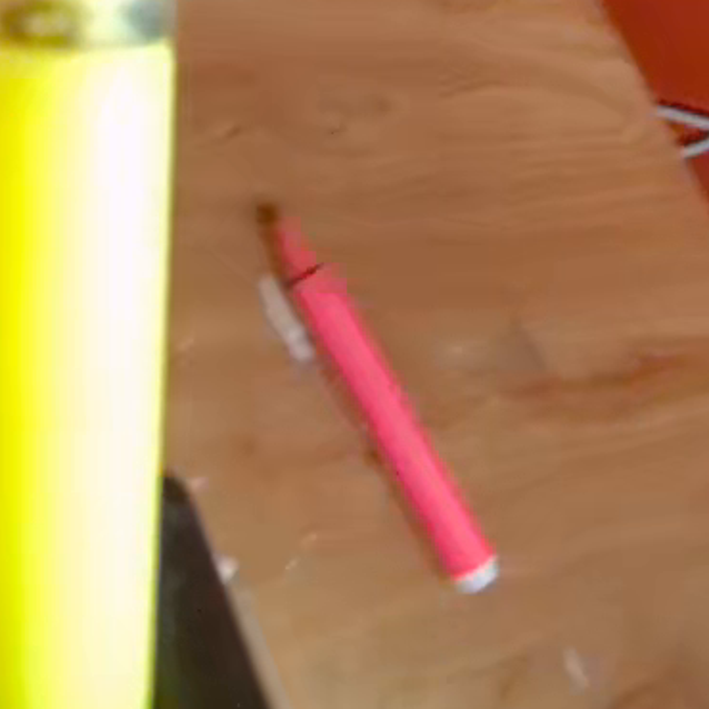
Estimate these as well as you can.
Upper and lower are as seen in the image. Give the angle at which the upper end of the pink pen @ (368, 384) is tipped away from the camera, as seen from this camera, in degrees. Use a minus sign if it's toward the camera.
-8

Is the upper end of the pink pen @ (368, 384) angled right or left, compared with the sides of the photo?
left

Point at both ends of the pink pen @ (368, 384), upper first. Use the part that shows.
(266, 206) and (484, 587)

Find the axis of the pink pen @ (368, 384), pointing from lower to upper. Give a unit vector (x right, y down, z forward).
[-0.51, -0.85, -0.11]

